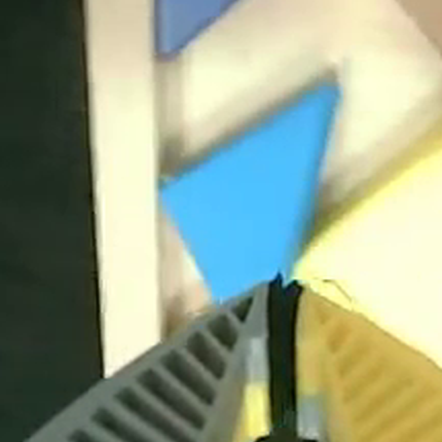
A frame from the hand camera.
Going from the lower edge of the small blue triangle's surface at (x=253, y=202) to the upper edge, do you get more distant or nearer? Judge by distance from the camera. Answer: nearer
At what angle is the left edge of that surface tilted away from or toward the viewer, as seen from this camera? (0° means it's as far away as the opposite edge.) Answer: 7 degrees away
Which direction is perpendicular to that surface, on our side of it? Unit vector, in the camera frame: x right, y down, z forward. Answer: [-0.15, 0.41, -0.90]
